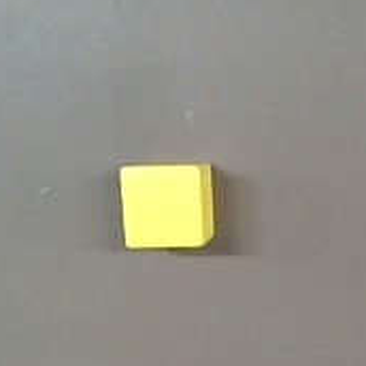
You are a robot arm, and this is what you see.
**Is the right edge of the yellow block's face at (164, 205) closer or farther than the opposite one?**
Closer

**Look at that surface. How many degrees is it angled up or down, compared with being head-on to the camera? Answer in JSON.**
{"direction": "down", "degrees": 4}

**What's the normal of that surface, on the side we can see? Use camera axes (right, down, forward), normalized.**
x=-0.18, y=0.04, z=-0.98

